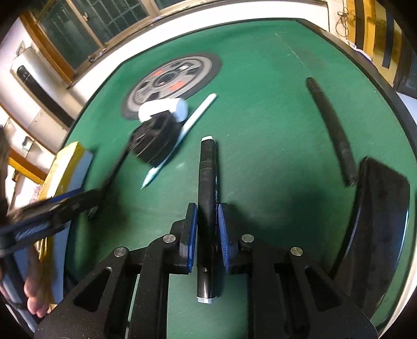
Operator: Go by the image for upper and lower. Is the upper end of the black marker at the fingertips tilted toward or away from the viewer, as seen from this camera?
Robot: Away.
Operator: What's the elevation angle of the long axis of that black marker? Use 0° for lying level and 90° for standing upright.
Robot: 2°.
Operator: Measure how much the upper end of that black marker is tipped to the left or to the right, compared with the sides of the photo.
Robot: 1° right.
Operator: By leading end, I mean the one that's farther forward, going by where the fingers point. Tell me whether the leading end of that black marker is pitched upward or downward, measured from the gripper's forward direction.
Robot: Up.
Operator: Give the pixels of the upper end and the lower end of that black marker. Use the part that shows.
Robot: (209, 136) and (205, 303)
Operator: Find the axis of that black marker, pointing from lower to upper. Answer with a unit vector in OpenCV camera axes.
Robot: [0.02, -0.86, 0.50]
